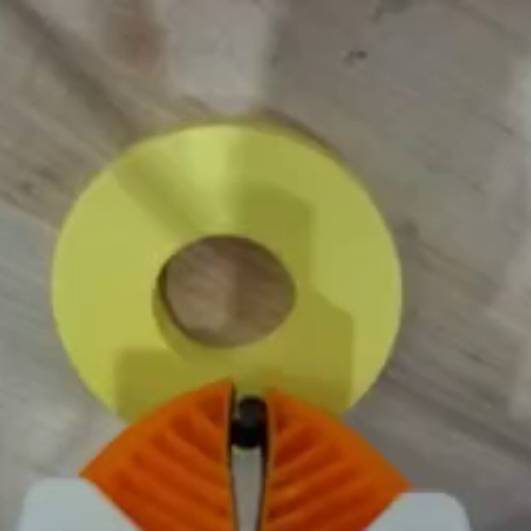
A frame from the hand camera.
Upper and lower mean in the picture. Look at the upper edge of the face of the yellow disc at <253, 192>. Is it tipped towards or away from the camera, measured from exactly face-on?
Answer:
Towards the camera
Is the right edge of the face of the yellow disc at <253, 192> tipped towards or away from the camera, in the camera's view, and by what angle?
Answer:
1 degree towards the camera
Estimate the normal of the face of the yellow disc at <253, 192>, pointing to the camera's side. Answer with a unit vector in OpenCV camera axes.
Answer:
[0.00, 0.32, -0.95]
